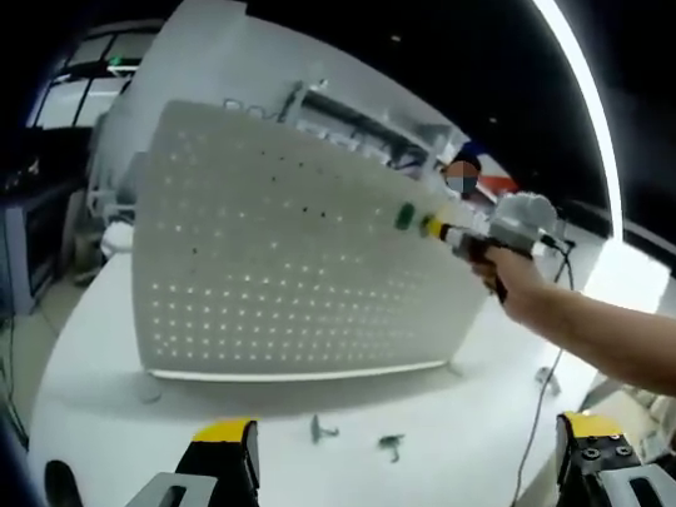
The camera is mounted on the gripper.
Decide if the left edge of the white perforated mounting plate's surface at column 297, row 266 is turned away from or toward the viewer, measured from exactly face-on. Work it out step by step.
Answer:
Normal (right, down, forward): (0.37, 0.35, -0.86)
Result: Toward
